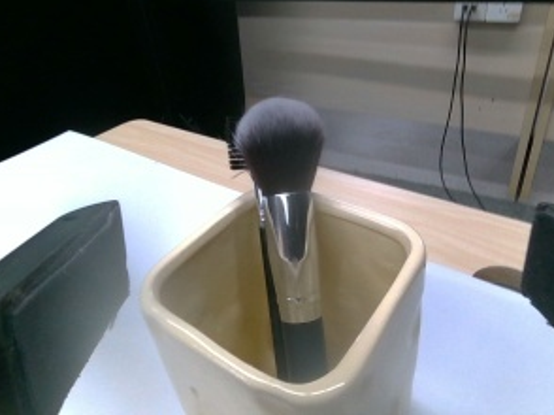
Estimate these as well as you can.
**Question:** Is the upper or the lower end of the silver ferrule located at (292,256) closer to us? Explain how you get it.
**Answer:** Ends: upper (284,193); lower (302,321)
Axis, lower to upper (right, down, forward): (-0.14, -0.98, -0.10)
Result: The upper end

